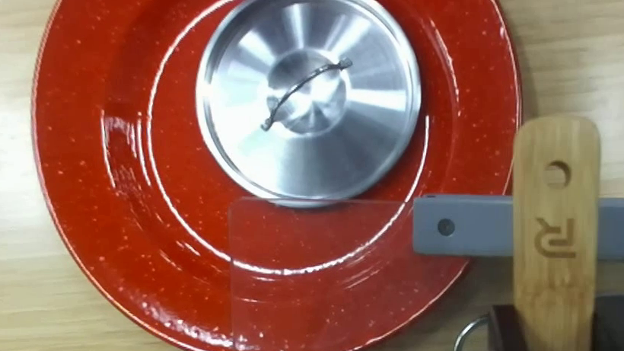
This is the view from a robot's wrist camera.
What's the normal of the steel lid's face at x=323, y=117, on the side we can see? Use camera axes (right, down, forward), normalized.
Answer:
[-0.30, -0.18, -0.94]
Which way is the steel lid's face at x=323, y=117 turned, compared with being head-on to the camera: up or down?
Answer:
up
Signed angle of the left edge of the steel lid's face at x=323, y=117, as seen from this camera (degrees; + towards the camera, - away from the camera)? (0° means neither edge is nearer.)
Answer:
-17
